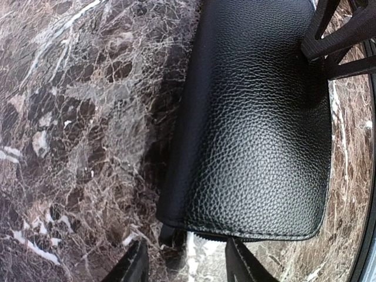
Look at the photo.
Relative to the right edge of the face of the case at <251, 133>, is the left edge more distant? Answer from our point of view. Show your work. Normal (right, down, forward): (0.14, -0.19, -0.97)
Result: no
